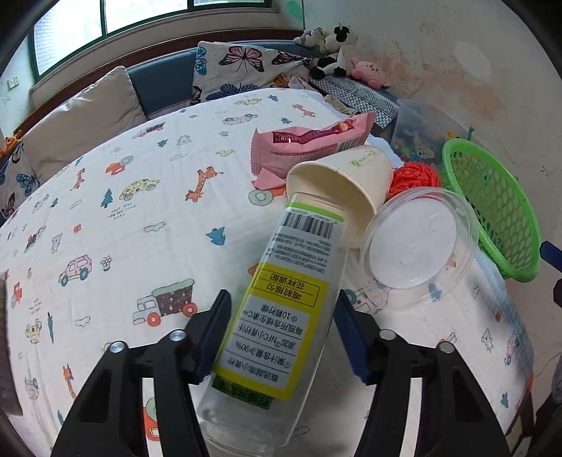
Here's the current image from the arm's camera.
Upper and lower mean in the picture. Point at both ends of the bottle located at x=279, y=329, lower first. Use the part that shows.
x=226, y=452 and x=325, y=199

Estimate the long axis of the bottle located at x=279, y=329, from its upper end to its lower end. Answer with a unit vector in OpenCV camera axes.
x=-0.34, y=0.75, z=-0.56

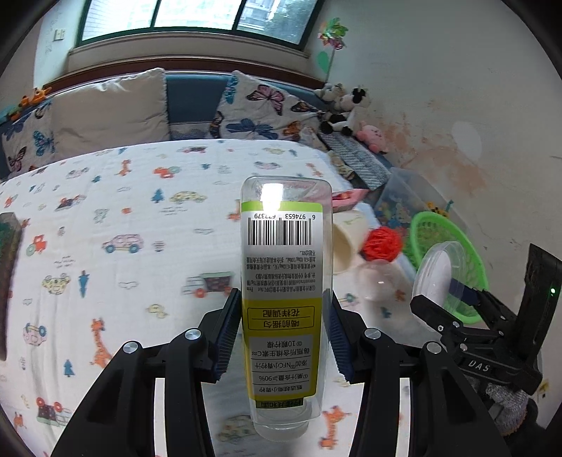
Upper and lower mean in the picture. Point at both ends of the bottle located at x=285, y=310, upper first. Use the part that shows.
x=287, y=176 and x=282, y=441

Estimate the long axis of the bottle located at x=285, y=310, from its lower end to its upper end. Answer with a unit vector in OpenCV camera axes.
x=0.01, y=-1.00, z=0.08

